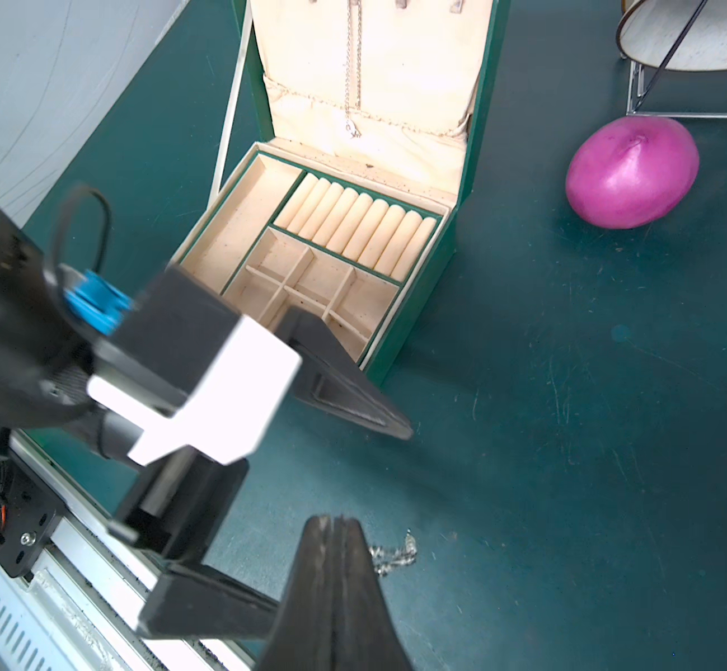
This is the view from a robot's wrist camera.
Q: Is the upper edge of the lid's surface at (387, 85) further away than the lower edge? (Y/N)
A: N
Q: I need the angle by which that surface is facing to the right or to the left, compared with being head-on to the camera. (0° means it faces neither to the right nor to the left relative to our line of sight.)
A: 29° left.
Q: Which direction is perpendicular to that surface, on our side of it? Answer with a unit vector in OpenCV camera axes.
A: x=-0.52, y=0.66, z=-0.55
